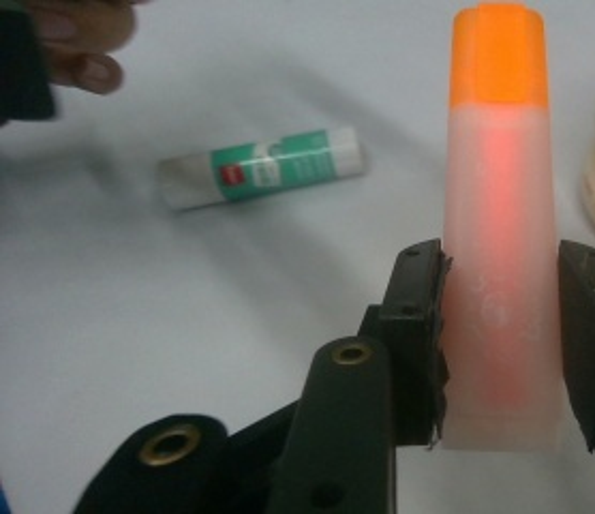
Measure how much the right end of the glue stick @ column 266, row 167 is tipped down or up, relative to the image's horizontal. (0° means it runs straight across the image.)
Up by 12°
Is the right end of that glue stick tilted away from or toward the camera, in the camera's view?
Toward
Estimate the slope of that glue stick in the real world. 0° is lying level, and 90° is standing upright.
0°
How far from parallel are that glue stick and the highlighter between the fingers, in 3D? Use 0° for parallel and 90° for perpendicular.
74°
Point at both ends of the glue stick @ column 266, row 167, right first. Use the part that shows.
column 360, row 148 and column 160, row 188
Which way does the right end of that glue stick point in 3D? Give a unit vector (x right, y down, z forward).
x=0.96, y=-0.23, z=-0.17
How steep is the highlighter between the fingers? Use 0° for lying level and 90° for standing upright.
20°
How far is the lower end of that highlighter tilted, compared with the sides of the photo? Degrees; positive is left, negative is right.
-1
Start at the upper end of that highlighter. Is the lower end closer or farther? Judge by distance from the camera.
Closer
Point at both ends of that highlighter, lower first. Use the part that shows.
column 502, row 450 and column 498, row 2
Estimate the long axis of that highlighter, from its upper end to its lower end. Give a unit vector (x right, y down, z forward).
x=-0.11, y=0.96, z=-0.25
